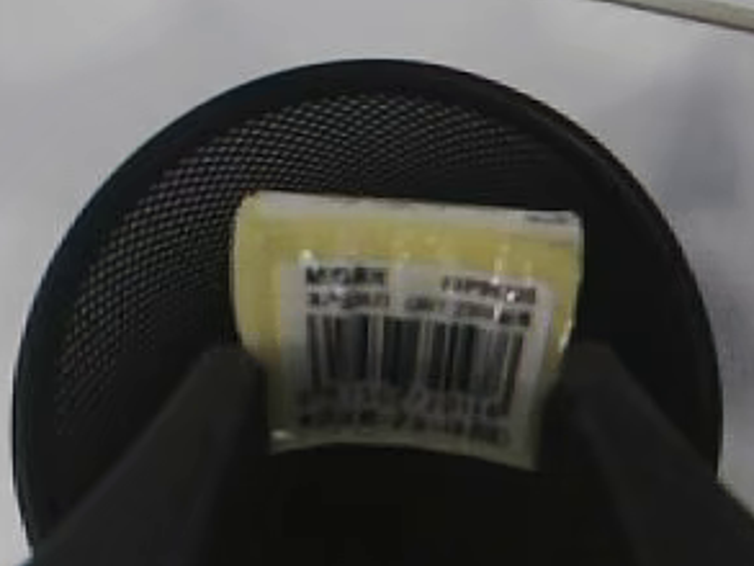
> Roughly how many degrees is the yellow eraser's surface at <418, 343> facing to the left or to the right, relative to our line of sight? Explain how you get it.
Normal (right, down, forward): [-0.10, 0.34, -0.93]
Result: Left by 4 degrees
